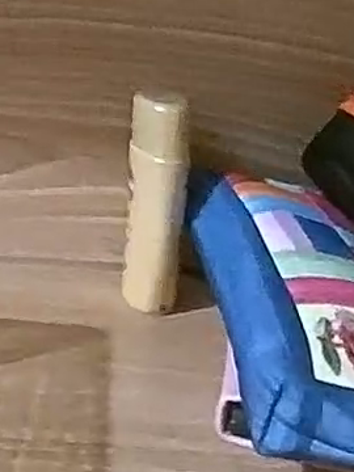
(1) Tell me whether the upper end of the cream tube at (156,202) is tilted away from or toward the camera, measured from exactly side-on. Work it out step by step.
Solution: Ends: upper (160,93); lower (148,313)
Axis, lower to upper (right, down, forward): (0.10, -0.93, -0.36)
Result: toward
